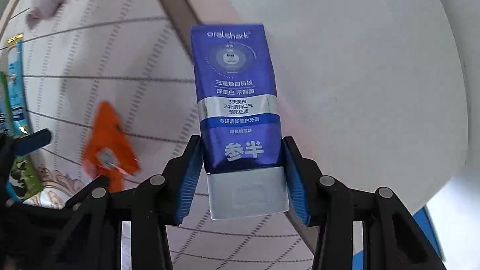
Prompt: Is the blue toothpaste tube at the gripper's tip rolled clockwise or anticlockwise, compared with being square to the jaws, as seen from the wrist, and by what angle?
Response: 6° anticlockwise

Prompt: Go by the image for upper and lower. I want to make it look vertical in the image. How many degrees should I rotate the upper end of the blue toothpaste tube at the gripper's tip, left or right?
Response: turn it 5° right

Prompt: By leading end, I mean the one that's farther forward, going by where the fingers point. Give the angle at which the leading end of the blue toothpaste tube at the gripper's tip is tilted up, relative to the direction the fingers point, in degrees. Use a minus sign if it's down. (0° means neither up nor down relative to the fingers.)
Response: 66

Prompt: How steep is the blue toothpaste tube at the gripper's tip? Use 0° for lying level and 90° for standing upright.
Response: 15°

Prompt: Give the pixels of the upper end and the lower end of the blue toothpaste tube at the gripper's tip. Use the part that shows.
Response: 231,20 and 249,218

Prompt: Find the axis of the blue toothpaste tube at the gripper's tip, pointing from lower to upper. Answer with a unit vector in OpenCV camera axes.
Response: (-0.09, -0.99, -0.06)

